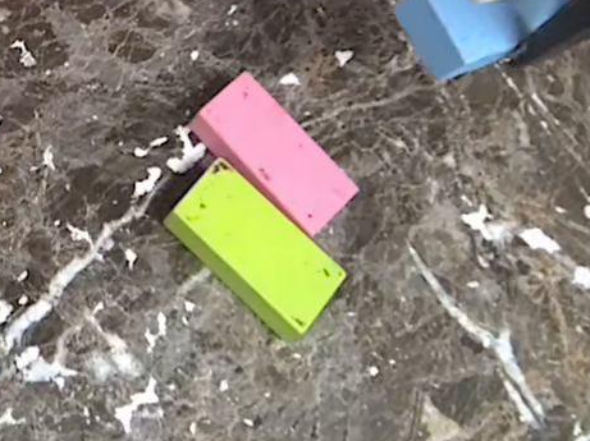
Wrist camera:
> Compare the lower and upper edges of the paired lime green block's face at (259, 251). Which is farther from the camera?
the upper edge
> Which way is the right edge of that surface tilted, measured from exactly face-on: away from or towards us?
away from us
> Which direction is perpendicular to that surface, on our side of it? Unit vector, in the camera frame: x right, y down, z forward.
(0.37, -0.27, -0.89)
